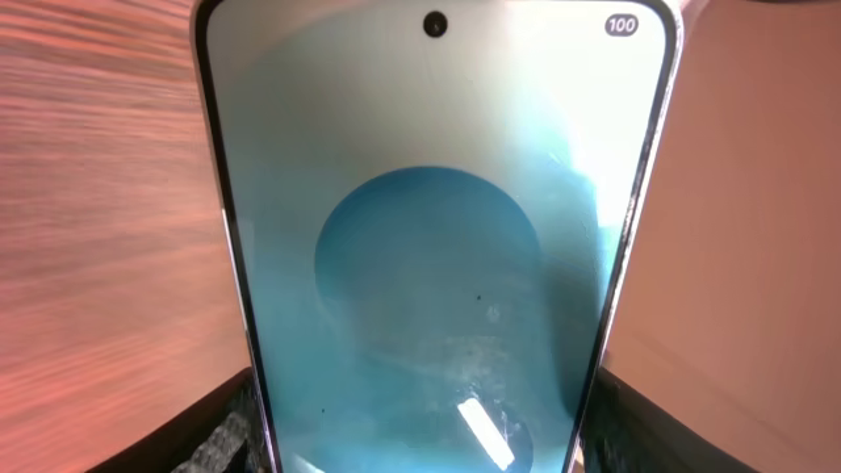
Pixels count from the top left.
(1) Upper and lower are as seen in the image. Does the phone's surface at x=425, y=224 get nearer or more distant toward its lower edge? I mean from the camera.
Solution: More distant
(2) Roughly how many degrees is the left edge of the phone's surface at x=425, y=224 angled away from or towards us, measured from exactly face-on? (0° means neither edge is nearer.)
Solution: 0 deg
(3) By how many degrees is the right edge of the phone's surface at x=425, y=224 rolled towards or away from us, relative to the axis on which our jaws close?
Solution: 0 deg
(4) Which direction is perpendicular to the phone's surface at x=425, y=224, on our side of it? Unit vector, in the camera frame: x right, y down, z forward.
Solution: [-0.01, 0.35, -0.94]
